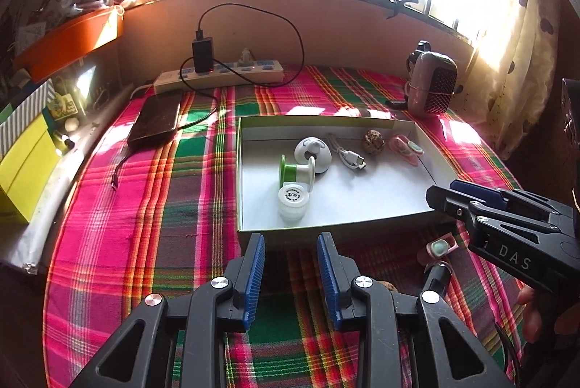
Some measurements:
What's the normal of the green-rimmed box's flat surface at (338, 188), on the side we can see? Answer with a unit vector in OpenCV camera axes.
(0.09, -0.62, -0.78)
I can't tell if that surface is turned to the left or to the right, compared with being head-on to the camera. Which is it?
right
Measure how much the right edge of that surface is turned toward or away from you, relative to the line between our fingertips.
4° away
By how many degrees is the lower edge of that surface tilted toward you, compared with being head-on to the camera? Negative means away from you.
41
